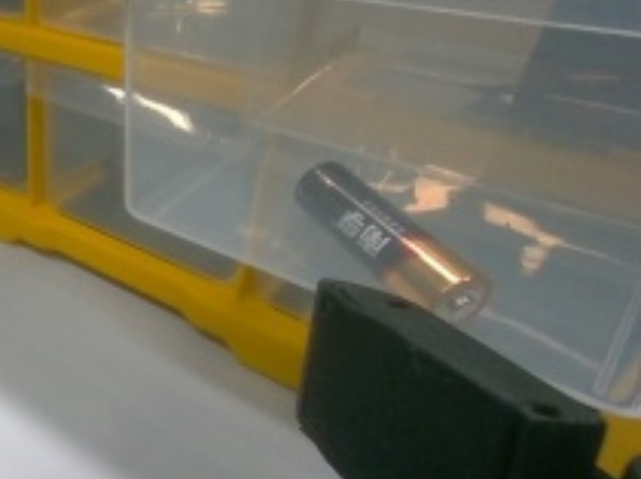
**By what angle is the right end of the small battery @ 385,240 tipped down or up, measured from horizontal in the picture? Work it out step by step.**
Ends: right 475,312; left 304,174
Result: 39° down

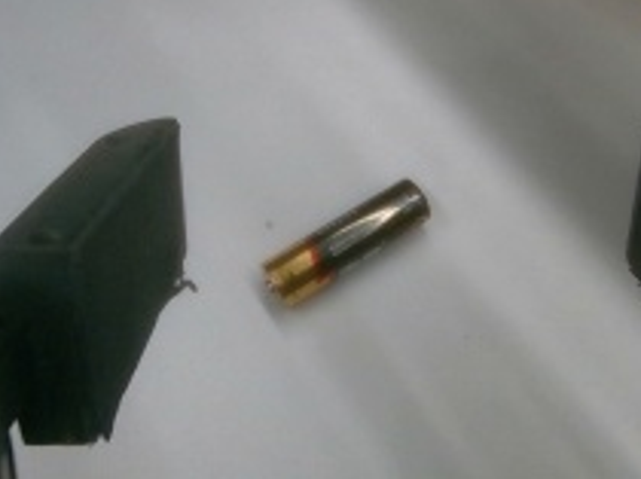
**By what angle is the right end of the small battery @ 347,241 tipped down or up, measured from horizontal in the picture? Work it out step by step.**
Ends: right 422,193; left 269,289
Result: 32° up

